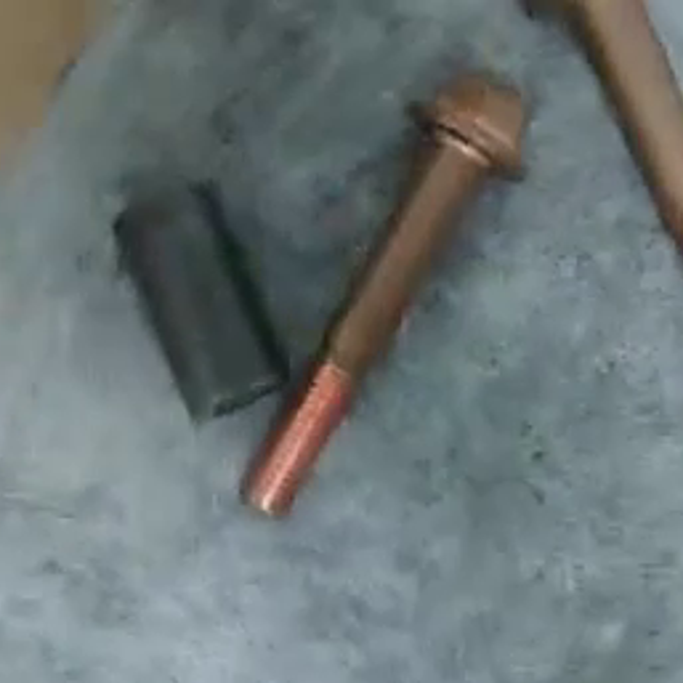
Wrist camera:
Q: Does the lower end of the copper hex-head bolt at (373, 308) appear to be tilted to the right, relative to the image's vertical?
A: No
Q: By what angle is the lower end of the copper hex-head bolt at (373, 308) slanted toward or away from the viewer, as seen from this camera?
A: 0 degrees
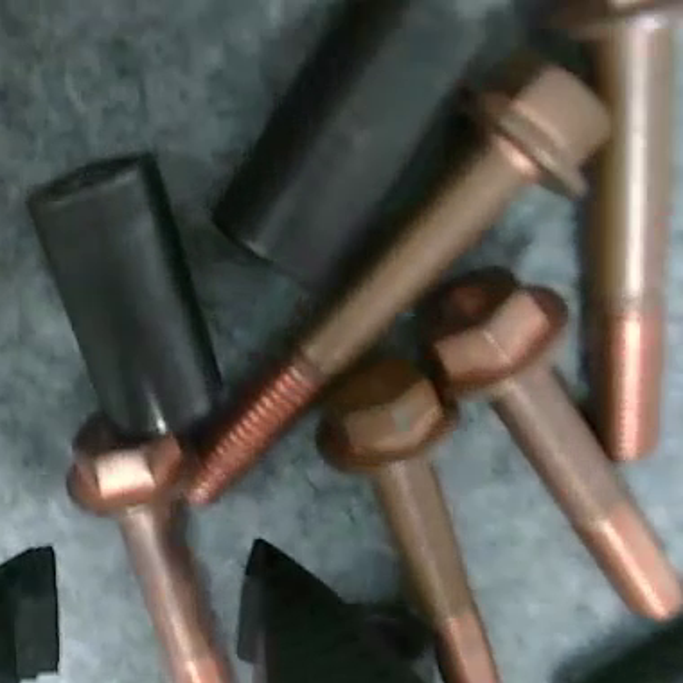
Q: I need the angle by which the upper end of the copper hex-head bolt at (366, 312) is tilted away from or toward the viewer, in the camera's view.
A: Toward by 8 degrees
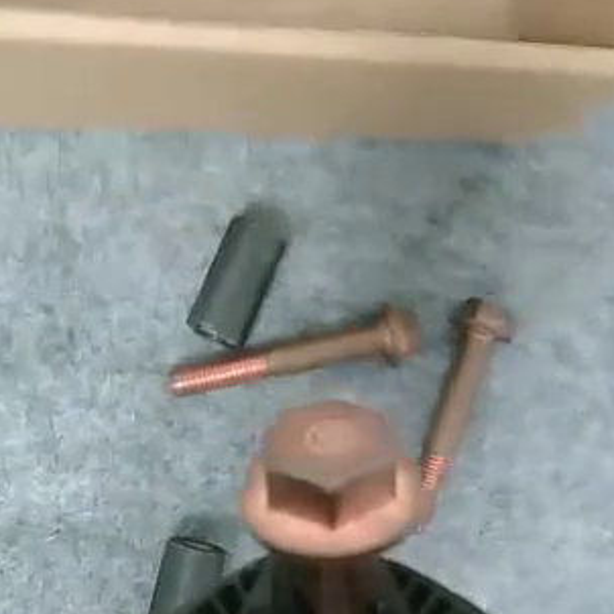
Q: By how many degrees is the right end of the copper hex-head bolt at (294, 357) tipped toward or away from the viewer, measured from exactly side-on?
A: Away by 6 degrees
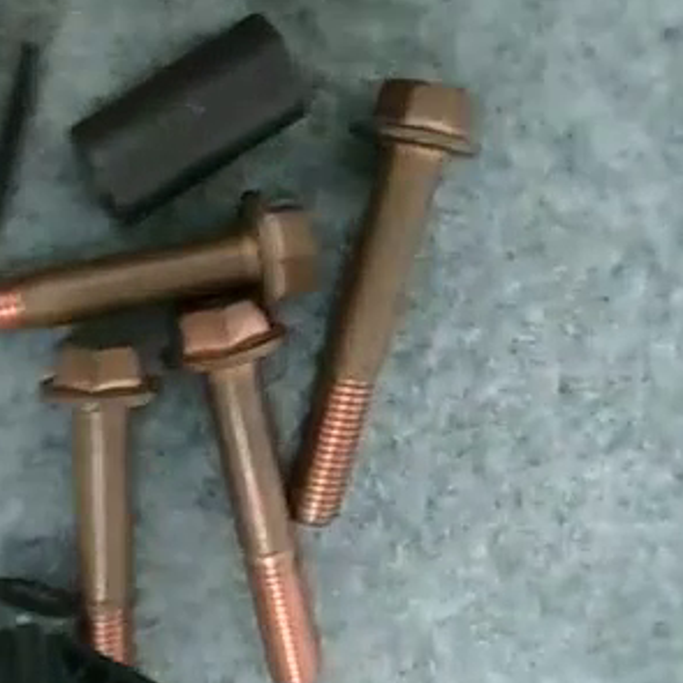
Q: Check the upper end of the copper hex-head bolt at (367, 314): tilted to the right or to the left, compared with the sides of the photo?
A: Right
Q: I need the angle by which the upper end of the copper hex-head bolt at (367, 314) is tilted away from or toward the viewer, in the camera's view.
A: Toward by 6 degrees
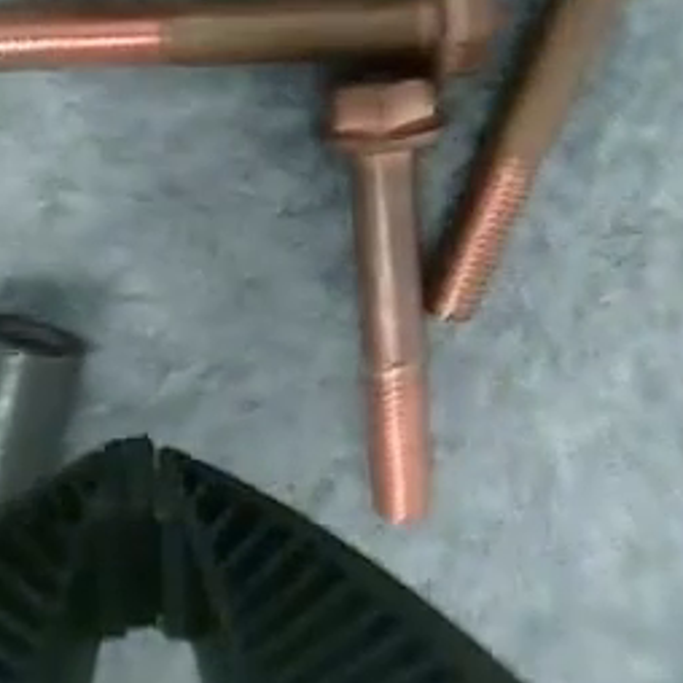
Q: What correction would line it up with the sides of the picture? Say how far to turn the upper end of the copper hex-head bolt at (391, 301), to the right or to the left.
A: Turn it right by 3 degrees
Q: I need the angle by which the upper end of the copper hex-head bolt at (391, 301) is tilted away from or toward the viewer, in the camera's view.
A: Toward by 24 degrees
